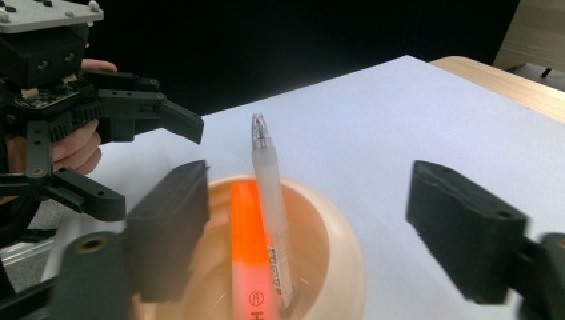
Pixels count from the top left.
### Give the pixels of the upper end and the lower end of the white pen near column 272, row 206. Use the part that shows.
column 256, row 113 and column 289, row 309

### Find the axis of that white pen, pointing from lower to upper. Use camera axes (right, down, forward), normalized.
(-0.16, -0.98, -0.08)

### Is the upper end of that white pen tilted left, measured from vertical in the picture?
yes

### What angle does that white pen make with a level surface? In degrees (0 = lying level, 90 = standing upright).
55°

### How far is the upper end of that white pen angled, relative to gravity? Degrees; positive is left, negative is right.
-6

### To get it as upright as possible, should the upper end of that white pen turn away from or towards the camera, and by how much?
turn it 34° towards the camera

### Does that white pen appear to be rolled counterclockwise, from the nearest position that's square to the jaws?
yes

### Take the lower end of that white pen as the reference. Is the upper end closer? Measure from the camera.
yes

